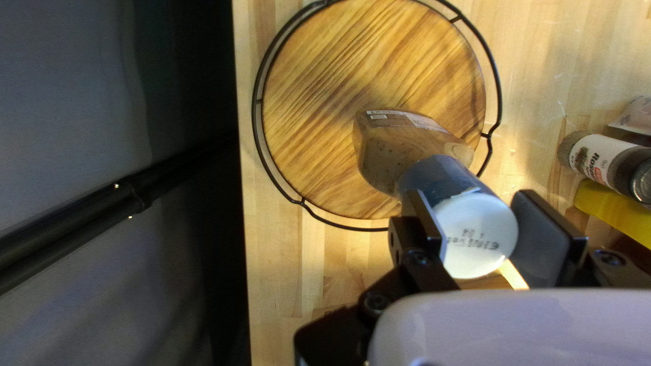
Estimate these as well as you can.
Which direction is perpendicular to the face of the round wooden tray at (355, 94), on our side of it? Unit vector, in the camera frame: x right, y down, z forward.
[-0.05, 0.29, -0.96]
